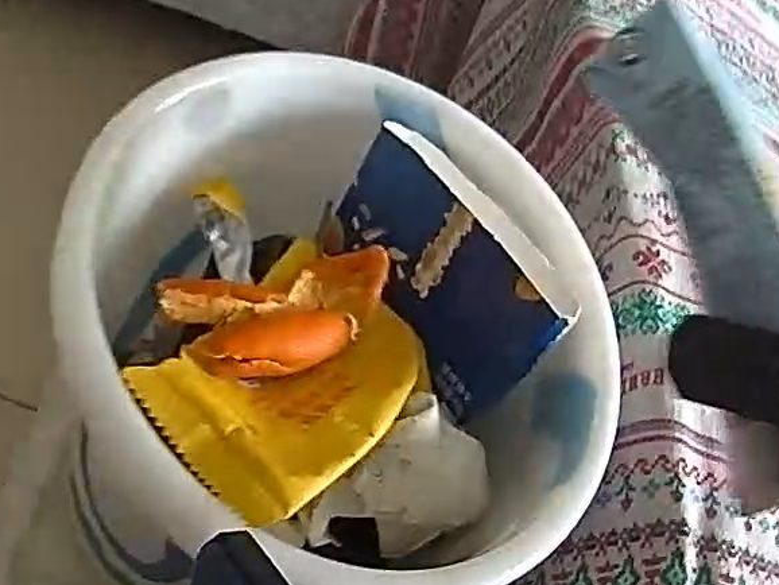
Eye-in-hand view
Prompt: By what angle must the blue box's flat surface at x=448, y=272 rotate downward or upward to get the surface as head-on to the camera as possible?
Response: Turn it down by 1°.

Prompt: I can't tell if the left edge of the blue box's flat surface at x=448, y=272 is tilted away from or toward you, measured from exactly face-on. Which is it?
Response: Away.

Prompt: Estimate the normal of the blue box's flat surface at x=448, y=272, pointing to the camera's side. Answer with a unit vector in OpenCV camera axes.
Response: [-0.51, 0.00, -0.86]

